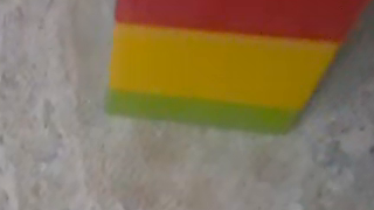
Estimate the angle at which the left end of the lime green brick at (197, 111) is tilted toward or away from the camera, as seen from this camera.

0 degrees

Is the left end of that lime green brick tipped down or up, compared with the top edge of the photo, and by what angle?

up by 7 degrees

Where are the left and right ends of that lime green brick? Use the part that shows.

(105, 101) and (294, 122)

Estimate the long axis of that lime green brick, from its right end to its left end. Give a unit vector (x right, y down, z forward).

(-0.98, -0.21, 0.00)

